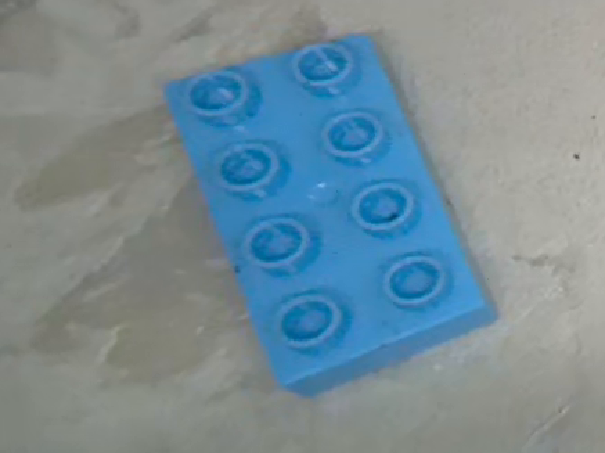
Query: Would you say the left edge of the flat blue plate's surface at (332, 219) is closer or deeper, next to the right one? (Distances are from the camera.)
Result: Deeper
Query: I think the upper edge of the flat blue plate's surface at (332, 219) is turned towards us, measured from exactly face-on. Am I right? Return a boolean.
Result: False
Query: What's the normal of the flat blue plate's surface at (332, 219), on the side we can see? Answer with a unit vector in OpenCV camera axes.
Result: [-0.35, -0.38, -0.86]
